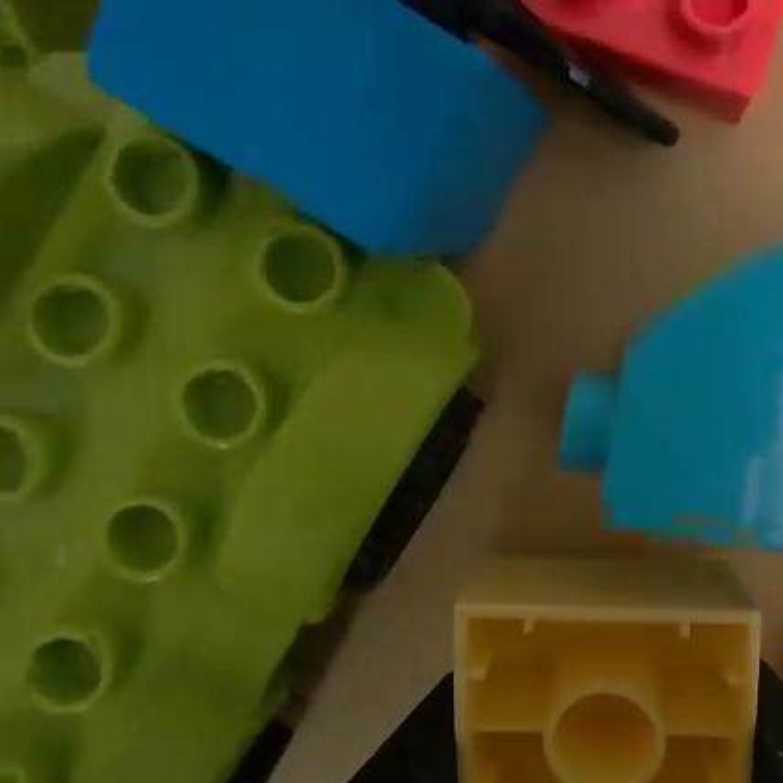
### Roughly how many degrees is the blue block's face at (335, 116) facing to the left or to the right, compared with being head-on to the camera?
To the left by 21 degrees.

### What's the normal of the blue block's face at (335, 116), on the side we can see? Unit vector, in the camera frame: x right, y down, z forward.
(-0.30, 0.19, -0.94)

